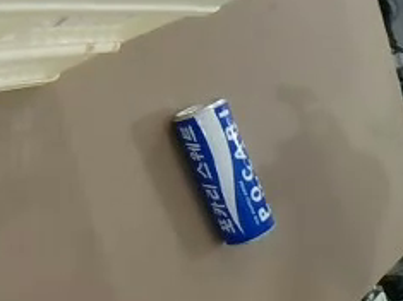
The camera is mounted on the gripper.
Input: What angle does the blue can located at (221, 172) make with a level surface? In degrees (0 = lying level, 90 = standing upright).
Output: 4°
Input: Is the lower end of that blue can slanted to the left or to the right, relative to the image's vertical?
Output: Right
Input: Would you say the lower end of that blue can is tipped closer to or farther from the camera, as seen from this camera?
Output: Farther
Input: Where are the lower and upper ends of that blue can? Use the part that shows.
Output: (254, 238) and (189, 106)
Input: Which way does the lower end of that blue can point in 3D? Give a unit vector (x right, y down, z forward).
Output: (0.44, 0.89, 0.15)
